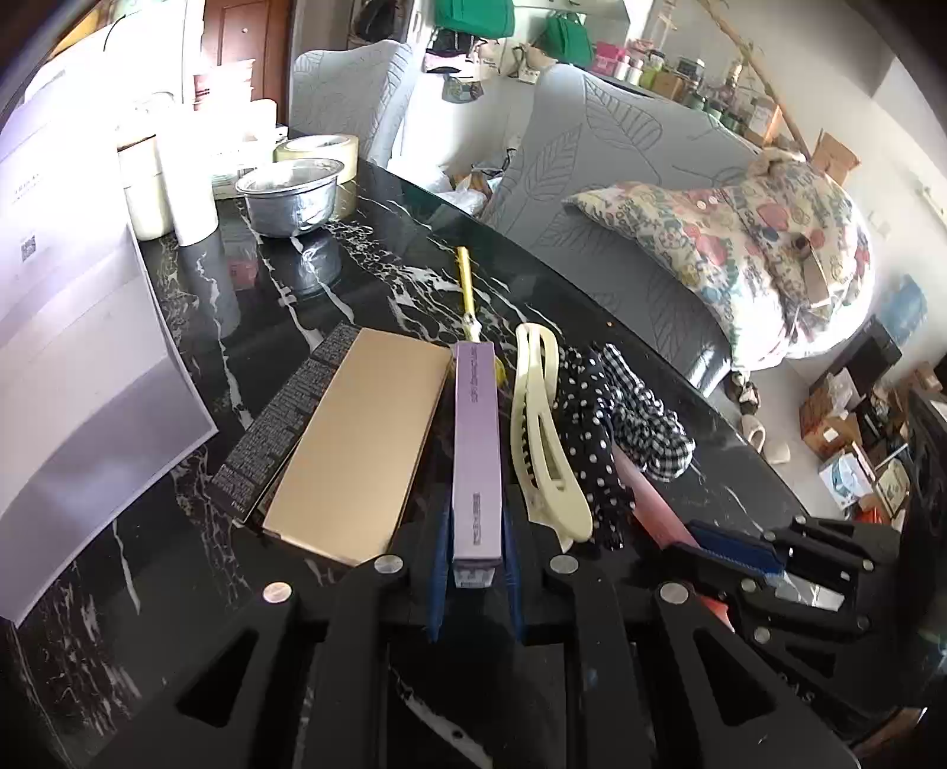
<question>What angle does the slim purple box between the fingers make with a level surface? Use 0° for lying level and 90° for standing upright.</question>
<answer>0°</answer>
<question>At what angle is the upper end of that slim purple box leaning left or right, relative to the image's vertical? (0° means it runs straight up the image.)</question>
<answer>1° left</answer>
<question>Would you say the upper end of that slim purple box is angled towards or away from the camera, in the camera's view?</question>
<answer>away</answer>
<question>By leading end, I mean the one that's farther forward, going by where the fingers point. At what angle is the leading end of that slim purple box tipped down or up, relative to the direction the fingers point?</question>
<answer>38° up</answer>
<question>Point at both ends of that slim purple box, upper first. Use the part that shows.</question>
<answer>x=473, y=341 and x=479, y=588</answer>
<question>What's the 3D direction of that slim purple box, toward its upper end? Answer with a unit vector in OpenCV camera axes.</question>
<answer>[-0.02, -0.77, 0.64]</answer>
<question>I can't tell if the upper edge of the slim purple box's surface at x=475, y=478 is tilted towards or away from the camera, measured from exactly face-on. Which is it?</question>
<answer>away</answer>
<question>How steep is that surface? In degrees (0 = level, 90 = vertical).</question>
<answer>6°</answer>
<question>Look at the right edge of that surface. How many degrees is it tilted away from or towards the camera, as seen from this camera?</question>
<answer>5° away</answer>
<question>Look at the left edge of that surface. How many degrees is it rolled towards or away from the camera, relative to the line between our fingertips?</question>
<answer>3° towards</answer>
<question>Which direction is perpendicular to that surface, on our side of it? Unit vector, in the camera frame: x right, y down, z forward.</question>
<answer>[0.07, -0.64, -0.77]</answer>
